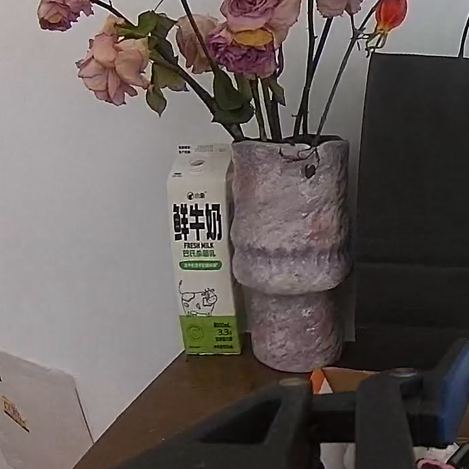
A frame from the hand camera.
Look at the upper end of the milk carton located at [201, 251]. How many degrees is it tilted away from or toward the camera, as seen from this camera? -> Toward by 13 deg
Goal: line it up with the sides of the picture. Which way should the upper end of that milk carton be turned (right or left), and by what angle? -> Turn it right by 5 deg
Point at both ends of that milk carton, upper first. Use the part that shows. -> [197, 143] and [215, 357]
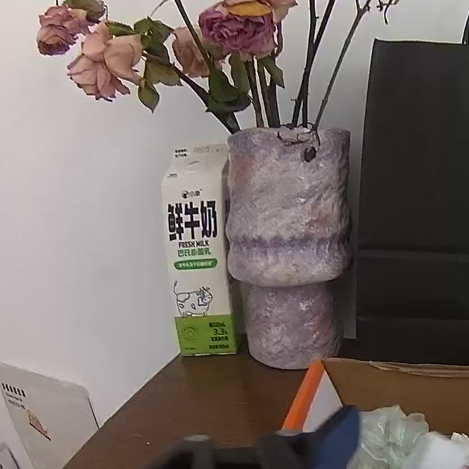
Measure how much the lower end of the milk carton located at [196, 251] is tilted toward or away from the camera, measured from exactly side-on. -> Away by 9 deg
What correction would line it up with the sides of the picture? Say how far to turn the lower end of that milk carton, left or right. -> Turn it left by 5 deg
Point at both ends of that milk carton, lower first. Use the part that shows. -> [211, 357] and [192, 144]
